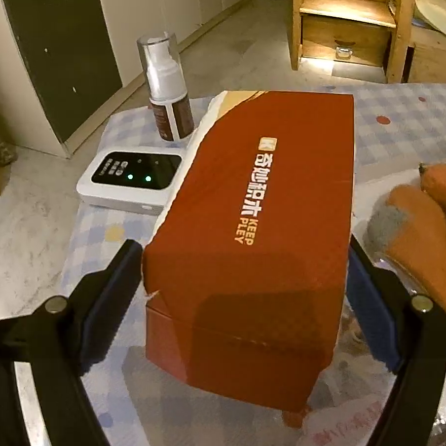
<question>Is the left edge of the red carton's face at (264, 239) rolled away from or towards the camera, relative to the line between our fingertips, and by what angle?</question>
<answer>Away from the camera by 9 degrees</answer>
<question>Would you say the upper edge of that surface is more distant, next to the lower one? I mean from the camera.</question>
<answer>Yep</answer>
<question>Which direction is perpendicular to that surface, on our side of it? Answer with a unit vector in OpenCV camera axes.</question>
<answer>[-0.19, -0.43, -0.88]</answer>
